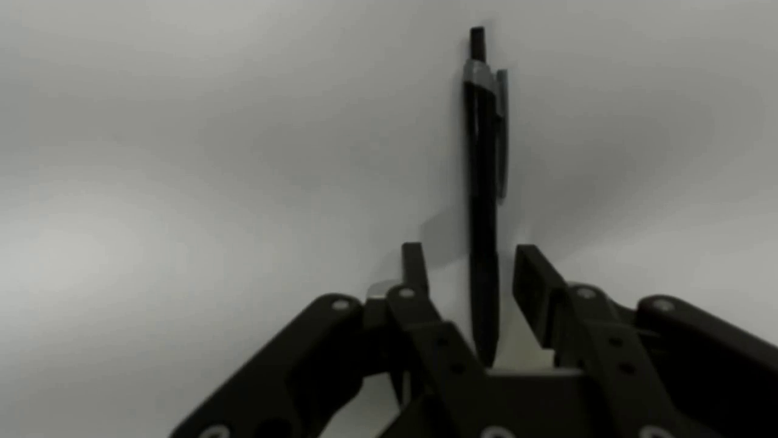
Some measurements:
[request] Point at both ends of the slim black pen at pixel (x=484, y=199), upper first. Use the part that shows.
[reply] (x=486, y=26) and (x=483, y=366)
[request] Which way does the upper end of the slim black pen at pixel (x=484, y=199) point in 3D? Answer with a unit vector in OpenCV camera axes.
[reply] (-0.07, -0.93, -0.36)
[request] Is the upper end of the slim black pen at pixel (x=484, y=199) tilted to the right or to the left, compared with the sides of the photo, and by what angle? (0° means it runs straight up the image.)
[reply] 1 degree right
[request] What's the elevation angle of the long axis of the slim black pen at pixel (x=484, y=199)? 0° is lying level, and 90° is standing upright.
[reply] 1 degree
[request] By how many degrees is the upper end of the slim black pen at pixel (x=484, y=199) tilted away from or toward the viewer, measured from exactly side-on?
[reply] 22 degrees toward
